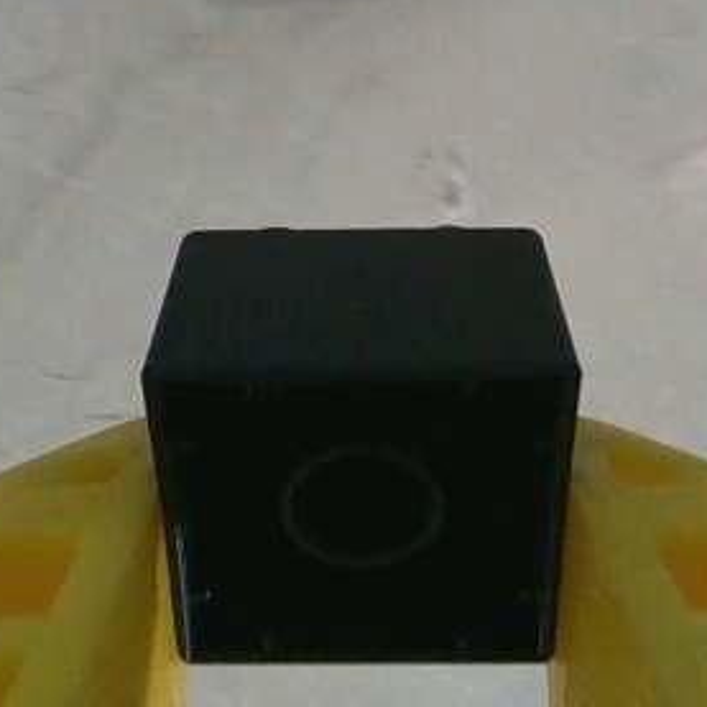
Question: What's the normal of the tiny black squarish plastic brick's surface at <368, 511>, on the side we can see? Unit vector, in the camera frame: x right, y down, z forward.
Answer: x=-0.01, y=0.55, z=-0.83

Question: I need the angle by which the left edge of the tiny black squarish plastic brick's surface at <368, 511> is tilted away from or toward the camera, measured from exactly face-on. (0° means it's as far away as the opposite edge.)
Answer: 0°

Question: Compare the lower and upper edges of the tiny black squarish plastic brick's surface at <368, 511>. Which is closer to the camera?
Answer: The upper edge

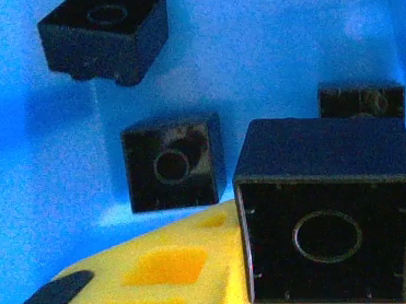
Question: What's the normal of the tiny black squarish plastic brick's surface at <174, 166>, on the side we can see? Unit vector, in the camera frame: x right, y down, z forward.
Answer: x=-0.19, y=0.26, z=-0.95

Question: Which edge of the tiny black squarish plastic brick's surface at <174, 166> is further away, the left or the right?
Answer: The left edge

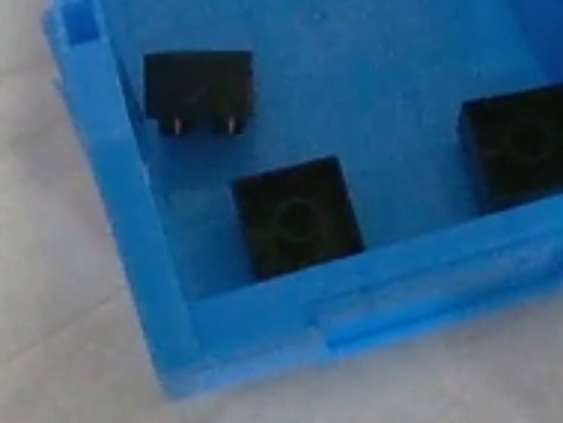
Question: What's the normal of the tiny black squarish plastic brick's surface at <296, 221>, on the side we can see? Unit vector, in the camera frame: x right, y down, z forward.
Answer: x=0.02, y=-0.35, z=-0.94

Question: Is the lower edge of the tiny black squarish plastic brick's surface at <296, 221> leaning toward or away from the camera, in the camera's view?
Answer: Toward the camera

